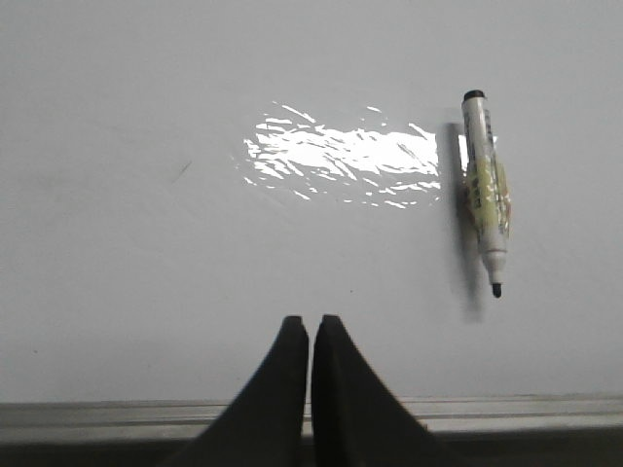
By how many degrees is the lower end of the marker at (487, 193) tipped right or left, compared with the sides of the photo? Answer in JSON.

{"direction": "right", "degrees": 7}

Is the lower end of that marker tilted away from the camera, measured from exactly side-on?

No

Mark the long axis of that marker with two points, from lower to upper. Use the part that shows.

(499, 297) and (475, 90)

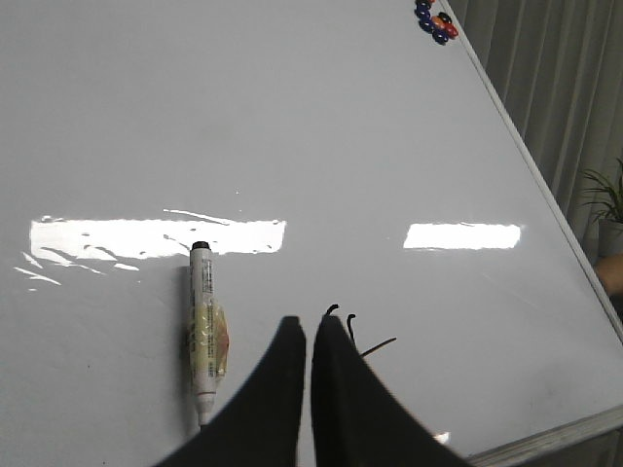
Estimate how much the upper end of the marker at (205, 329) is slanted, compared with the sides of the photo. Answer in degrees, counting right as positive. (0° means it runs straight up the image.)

-3

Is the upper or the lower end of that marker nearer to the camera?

The lower end

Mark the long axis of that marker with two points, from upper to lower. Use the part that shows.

(200, 241) and (210, 424)

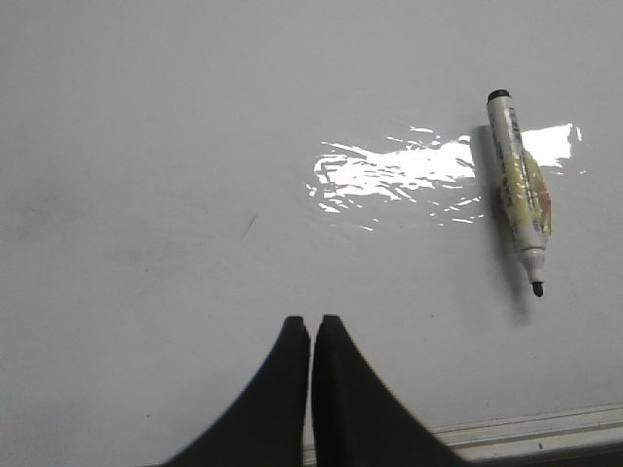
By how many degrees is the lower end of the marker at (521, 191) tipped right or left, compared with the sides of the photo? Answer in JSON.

{"direction": "right", "degrees": 12}

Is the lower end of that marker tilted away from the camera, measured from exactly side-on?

No

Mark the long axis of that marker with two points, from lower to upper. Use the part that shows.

(544, 295) and (499, 89)

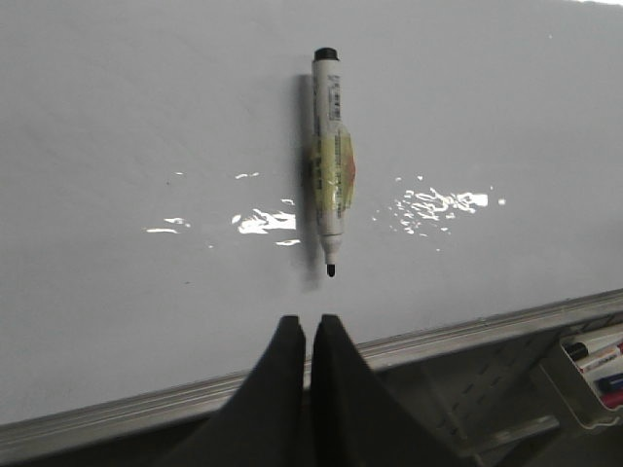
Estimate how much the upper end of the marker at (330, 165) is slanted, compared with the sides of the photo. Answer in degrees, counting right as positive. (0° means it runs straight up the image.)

-2

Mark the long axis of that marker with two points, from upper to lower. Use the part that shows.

(326, 48) and (333, 276)

